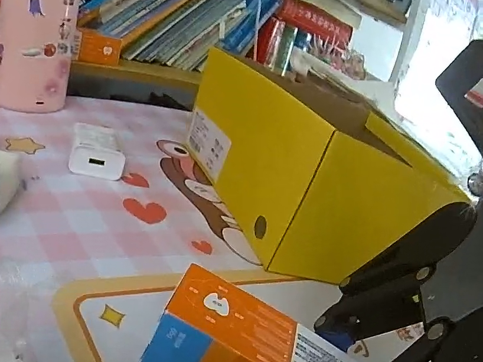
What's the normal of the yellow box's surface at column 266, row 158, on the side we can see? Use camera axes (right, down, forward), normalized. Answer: (-0.82, -0.15, -0.55)
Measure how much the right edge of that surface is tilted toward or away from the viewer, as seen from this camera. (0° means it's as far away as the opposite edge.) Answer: toward by 53°
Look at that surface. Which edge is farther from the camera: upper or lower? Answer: upper
